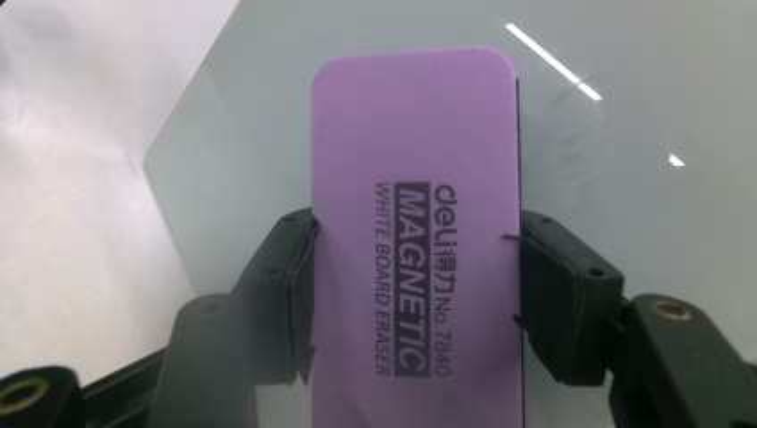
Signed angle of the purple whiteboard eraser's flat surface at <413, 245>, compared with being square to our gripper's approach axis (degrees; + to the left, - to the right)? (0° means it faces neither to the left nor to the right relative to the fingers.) 8
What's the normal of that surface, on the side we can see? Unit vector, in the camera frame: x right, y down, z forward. (-0.13, -0.10, -0.99)
